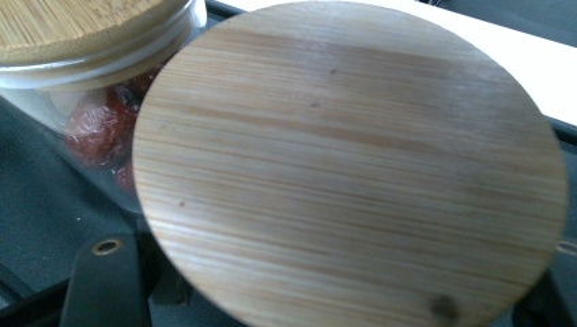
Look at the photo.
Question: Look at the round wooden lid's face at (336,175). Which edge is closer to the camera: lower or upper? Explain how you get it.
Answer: Normal (right, down, forward): x=0.01, y=-0.51, z=-0.86
Result: the lower edge

